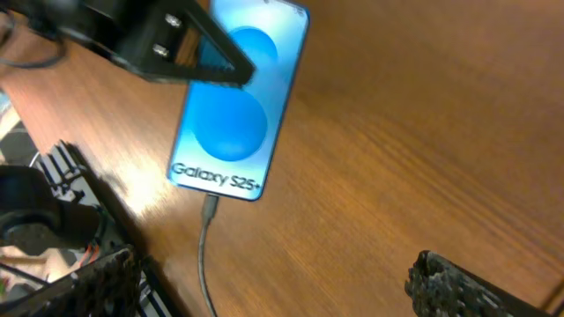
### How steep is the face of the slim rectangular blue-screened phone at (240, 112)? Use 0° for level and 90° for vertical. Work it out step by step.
Normal (right, down, forward): [0.17, 0.13, -0.98]
Up: [-0.27, -0.34, -0.90]
Result: 38 deg

